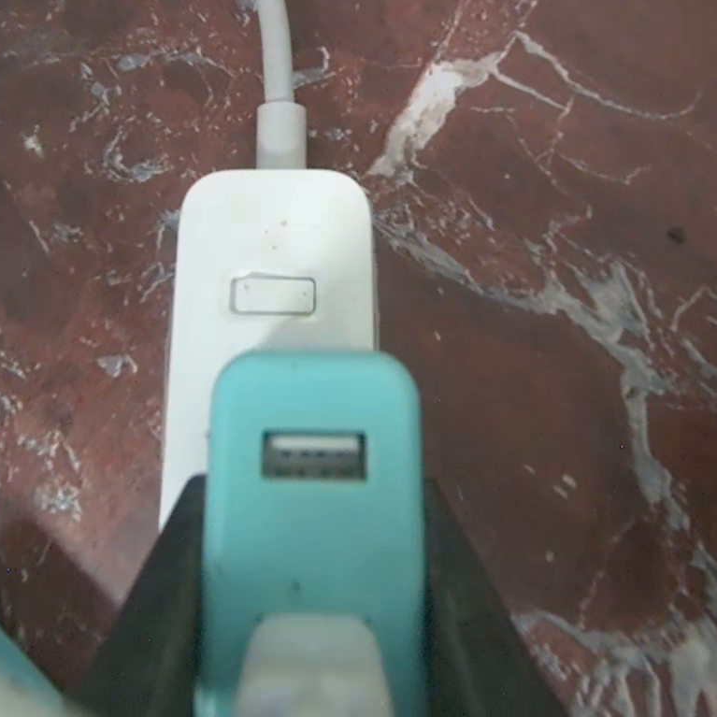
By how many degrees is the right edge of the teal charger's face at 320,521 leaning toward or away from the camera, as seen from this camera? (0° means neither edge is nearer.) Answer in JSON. {"direction": "none", "degrees": 0}
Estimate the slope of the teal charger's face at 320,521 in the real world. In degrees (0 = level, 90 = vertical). 5°
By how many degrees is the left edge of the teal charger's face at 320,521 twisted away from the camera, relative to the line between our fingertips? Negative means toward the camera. 1
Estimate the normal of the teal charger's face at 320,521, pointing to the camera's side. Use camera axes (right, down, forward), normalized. [0.07, 0.00, -1.00]
